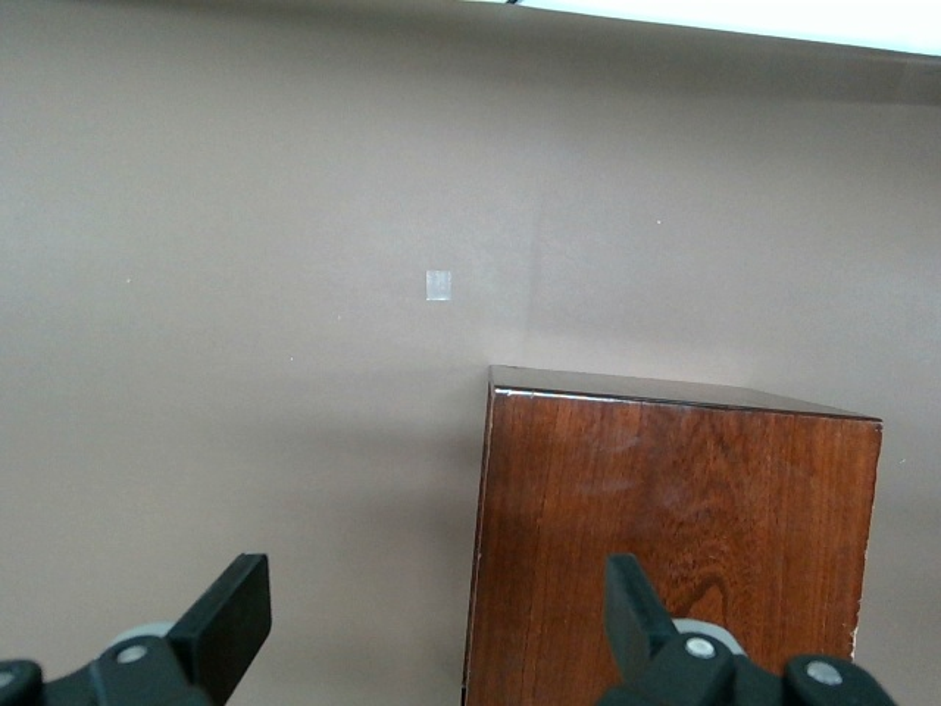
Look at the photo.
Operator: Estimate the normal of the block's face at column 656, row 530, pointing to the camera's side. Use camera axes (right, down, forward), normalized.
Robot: x=-0.01, y=0.03, z=-1.00
